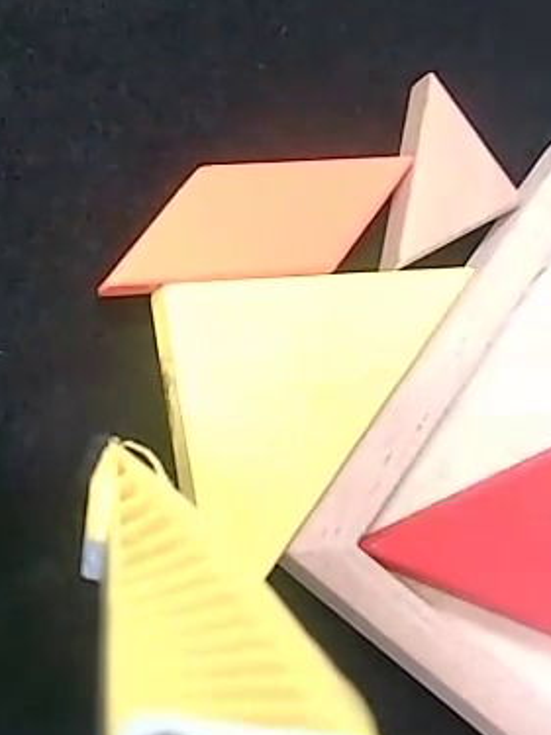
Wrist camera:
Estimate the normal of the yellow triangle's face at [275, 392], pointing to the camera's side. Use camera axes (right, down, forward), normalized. [0.44, -0.19, -0.87]
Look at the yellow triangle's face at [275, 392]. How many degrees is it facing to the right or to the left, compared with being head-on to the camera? To the right by 27°
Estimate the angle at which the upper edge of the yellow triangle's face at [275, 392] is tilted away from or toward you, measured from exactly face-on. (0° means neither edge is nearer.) Away from me by 11°
